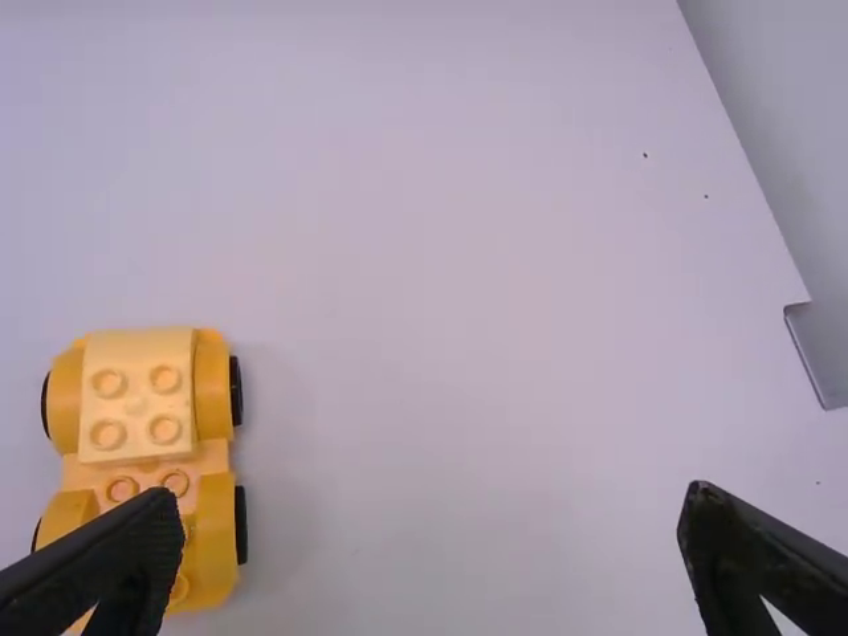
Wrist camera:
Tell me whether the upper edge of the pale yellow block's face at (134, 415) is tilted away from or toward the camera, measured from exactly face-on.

Away from the camera

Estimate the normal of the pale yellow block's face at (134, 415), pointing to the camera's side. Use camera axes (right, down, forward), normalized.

(0.29, -0.38, -0.88)

